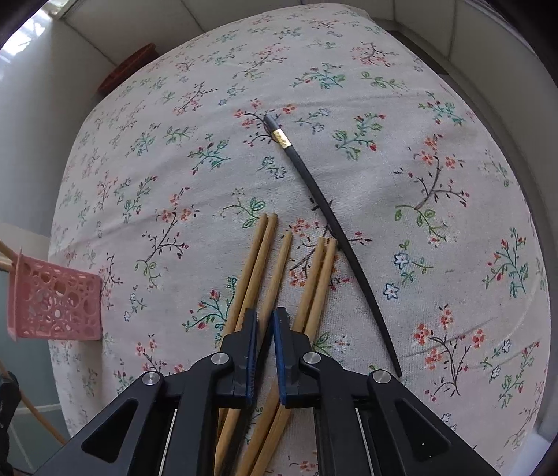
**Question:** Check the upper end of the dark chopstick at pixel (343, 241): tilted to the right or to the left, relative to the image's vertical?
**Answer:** To the left.

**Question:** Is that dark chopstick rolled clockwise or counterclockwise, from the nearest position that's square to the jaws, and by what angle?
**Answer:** 25° counterclockwise.

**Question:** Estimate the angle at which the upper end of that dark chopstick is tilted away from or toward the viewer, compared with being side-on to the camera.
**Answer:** 20° away from the viewer.

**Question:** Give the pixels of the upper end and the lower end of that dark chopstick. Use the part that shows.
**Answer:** (265, 114) and (400, 377)

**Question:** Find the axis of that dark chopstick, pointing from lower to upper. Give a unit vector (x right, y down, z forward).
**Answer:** [-0.38, -0.85, 0.35]

